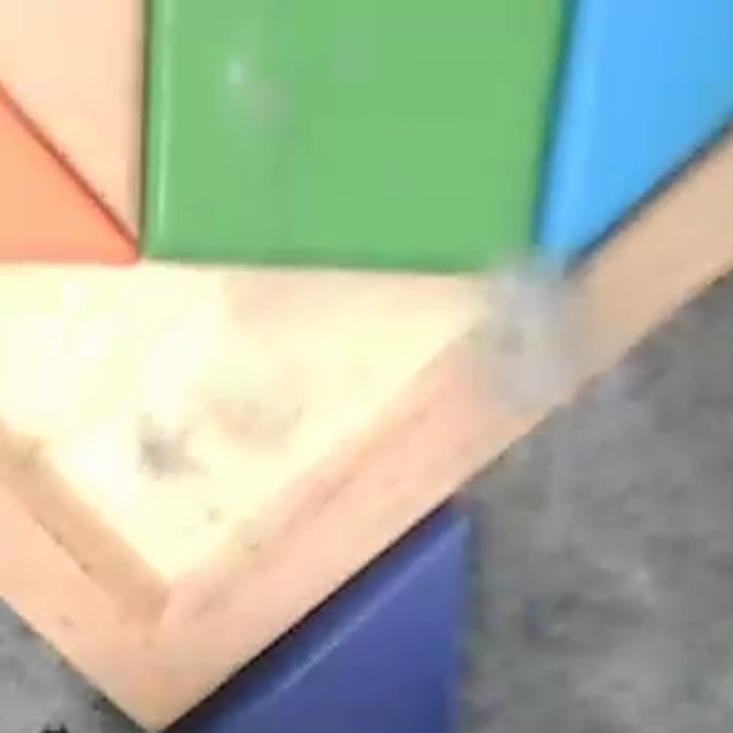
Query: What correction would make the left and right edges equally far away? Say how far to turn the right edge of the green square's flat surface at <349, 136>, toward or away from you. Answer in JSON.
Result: {"turn": "toward", "degrees": 11}
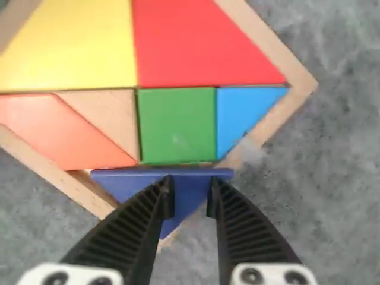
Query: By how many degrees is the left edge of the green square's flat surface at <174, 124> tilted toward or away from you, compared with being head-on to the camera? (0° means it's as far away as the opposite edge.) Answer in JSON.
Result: {"direction": "toward", "degrees": 2}
